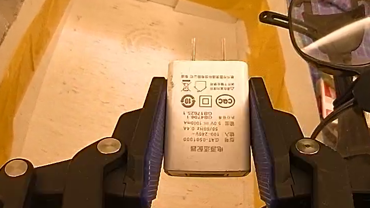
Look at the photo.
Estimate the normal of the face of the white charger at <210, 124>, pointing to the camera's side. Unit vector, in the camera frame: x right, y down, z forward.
[-0.04, -0.22, -0.97]

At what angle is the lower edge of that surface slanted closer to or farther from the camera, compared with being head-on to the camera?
Closer by 9°.

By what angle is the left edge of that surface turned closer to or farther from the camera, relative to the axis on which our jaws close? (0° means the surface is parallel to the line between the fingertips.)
0°.

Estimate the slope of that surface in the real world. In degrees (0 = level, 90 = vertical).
22°.

